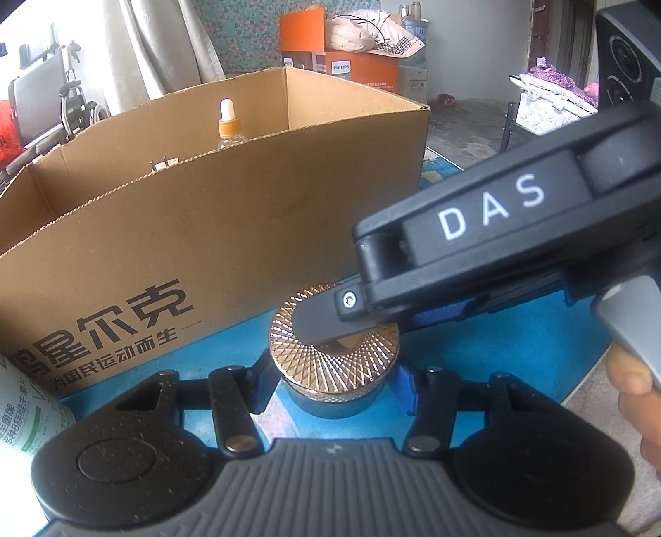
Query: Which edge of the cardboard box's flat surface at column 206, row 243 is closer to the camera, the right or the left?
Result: left
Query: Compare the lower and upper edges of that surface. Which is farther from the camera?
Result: lower
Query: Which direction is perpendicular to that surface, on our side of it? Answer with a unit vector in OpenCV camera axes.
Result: (0.49, 0.63, -0.60)
